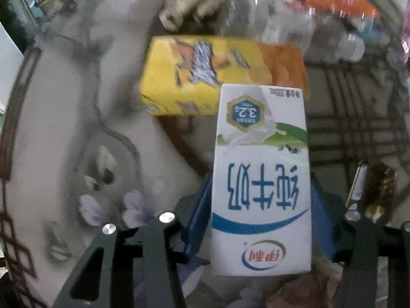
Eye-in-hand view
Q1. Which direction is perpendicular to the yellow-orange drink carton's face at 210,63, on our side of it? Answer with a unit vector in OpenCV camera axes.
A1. (-0.01, -0.20, -0.98)

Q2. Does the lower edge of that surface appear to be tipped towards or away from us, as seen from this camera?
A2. towards

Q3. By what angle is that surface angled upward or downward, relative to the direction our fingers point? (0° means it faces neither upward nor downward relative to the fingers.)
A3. 35 deg up

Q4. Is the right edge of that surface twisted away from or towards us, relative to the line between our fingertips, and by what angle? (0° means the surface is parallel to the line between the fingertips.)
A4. 14 deg away

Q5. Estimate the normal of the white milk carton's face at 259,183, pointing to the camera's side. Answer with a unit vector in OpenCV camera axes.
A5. (-0.16, -0.29, -0.94)

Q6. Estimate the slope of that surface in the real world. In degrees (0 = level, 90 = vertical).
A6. 10 deg

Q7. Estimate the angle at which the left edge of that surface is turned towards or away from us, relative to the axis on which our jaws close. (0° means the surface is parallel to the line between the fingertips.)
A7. 4 deg towards

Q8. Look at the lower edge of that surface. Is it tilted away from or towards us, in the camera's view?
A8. towards

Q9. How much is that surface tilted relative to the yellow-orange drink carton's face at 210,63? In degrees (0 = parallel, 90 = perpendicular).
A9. 11 deg

